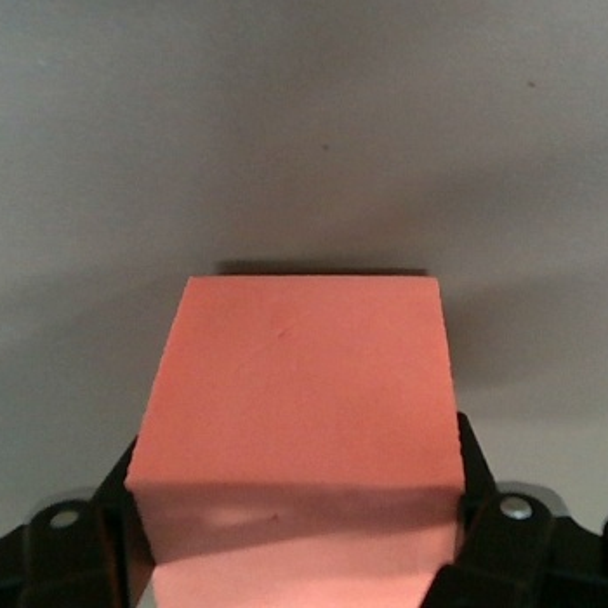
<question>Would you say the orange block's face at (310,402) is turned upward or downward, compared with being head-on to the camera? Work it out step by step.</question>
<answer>Normal (right, down, forward): x=-0.07, y=-0.72, z=-0.69
Result: Upward</answer>
